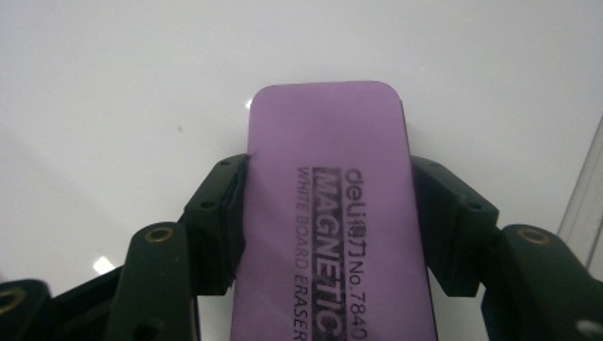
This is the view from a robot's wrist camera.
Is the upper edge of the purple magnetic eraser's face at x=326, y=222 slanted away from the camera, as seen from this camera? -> Yes.
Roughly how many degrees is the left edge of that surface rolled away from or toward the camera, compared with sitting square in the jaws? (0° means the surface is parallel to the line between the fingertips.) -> 7 deg away.
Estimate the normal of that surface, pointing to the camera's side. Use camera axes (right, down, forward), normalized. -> [-0.12, -0.44, -0.89]
